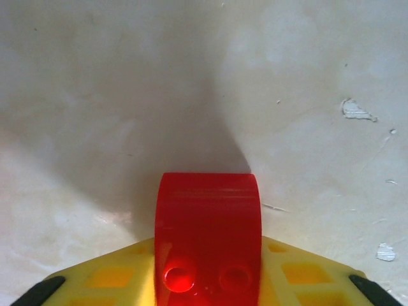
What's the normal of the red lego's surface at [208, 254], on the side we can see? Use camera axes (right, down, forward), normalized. x=-0.03, y=-0.04, z=-1.00
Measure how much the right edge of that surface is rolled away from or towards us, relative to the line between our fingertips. 2° towards us.
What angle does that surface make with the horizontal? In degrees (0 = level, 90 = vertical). 13°.
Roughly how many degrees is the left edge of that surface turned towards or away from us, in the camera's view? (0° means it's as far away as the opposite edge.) 1° away from us.
